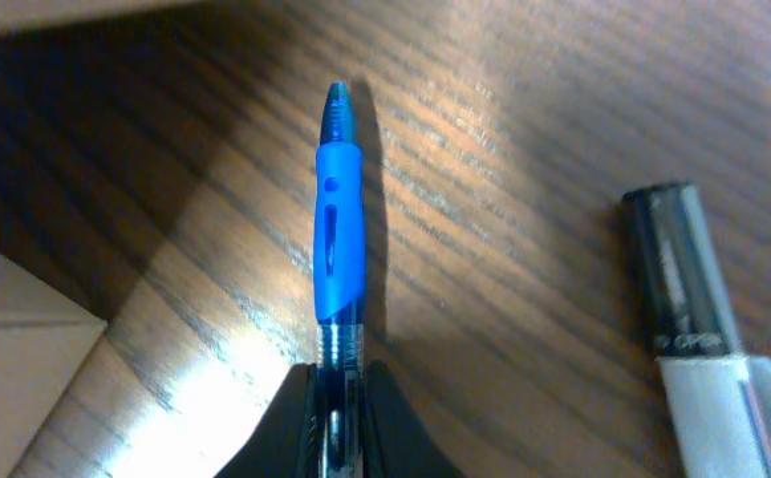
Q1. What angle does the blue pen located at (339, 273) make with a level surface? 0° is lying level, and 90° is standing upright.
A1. 2°

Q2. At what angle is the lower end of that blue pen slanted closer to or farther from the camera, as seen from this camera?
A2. closer by 8°

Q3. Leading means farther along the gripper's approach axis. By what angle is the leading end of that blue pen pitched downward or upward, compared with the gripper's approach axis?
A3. up by 54°

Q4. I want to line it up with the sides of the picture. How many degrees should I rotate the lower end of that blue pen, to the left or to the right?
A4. 0°

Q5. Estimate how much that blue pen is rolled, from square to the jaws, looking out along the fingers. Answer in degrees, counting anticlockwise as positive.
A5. 1

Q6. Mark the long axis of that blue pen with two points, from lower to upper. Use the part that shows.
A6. (340, 477) and (338, 82)

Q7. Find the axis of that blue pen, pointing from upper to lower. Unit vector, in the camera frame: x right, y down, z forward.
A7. [0.03, 0.98, -0.20]

